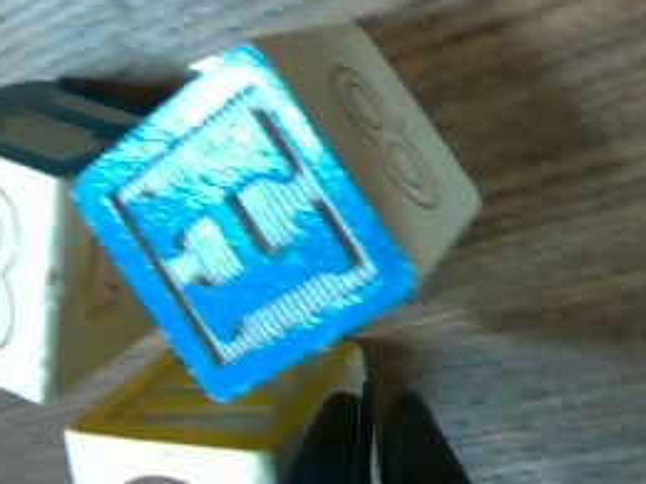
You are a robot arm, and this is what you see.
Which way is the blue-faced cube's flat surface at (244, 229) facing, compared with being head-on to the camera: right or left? left
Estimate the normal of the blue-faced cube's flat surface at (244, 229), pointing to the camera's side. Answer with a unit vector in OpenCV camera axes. [-0.39, 0.31, -0.87]
